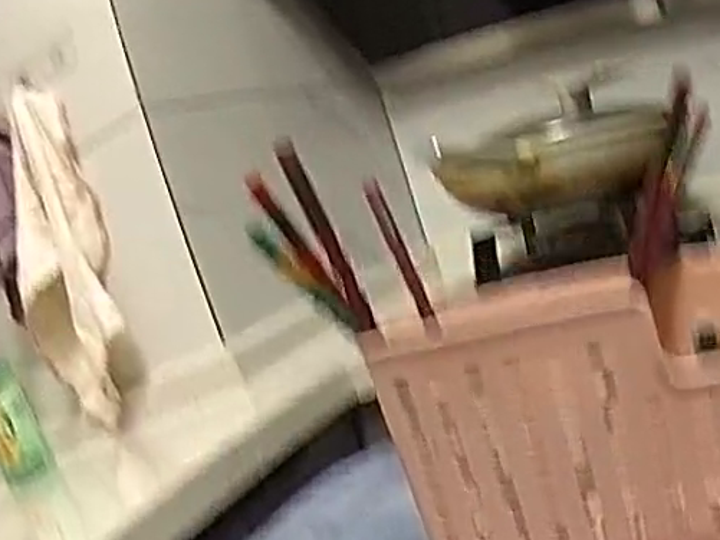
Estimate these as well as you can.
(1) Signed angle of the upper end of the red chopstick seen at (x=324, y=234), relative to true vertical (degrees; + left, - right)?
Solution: 7
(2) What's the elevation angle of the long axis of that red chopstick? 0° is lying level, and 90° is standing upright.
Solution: 83 degrees
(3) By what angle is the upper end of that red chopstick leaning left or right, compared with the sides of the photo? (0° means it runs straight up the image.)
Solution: Left by 25 degrees
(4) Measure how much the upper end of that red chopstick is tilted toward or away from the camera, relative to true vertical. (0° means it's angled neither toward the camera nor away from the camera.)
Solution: Away by 2 degrees
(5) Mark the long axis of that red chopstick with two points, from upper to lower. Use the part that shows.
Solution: (x=280, y=139) and (x=370, y=330)
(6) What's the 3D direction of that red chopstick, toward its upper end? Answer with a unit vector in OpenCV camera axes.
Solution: [-0.43, -0.90, -0.04]
